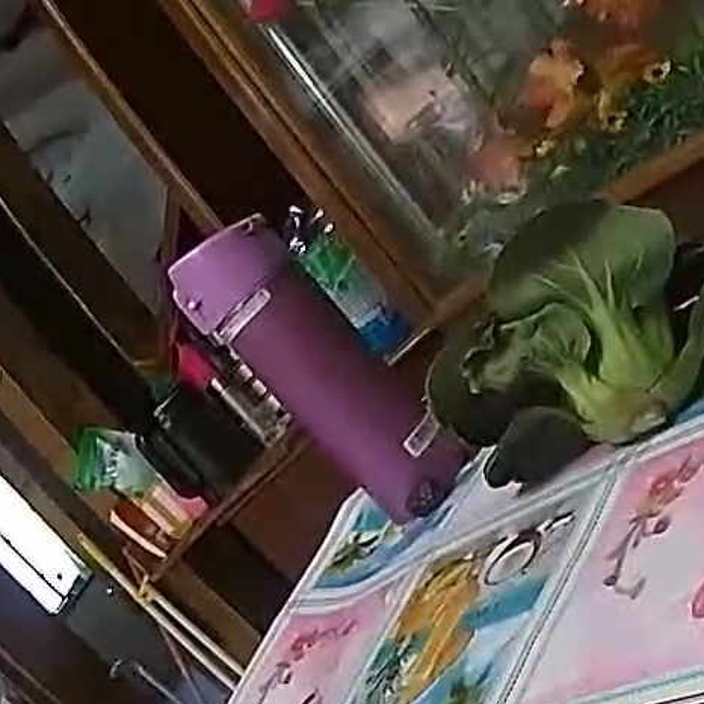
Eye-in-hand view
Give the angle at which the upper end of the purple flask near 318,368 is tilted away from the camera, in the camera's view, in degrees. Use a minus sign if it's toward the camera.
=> -3
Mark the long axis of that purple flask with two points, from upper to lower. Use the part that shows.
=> 201,235 and 441,501
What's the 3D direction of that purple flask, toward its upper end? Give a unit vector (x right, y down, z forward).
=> x=-0.68, y=-0.73, z=-0.06
